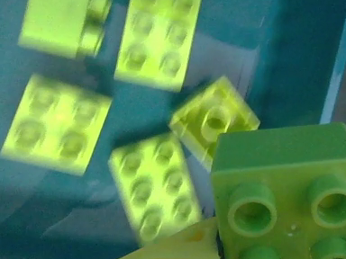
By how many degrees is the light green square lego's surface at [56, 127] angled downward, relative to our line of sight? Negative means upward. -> 8
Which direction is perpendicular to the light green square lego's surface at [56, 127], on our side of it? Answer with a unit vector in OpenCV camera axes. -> [0.09, 0.14, -0.99]
